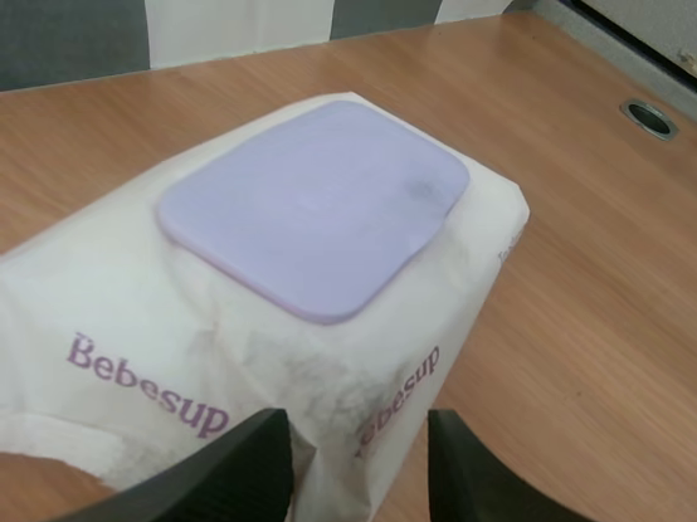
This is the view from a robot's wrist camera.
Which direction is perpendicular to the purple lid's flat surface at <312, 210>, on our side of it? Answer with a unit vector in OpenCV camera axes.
(0.18, -0.62, -0.77)
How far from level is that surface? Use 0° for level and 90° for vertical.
6 degrees.
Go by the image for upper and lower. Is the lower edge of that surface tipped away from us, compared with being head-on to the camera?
No.
